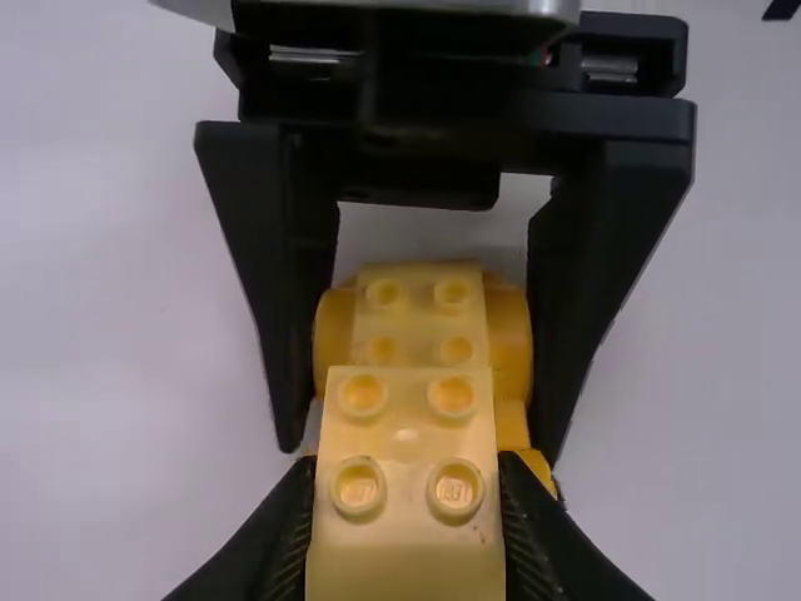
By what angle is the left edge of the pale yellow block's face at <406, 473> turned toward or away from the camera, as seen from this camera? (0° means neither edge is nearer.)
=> 1° away from the camera
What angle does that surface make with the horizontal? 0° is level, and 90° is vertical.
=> 2°
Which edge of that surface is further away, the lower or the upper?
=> the upper edge
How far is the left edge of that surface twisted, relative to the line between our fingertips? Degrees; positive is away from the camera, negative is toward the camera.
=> 0
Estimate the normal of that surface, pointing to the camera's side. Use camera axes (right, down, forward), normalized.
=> (-0.03, -0.58, -0.82)
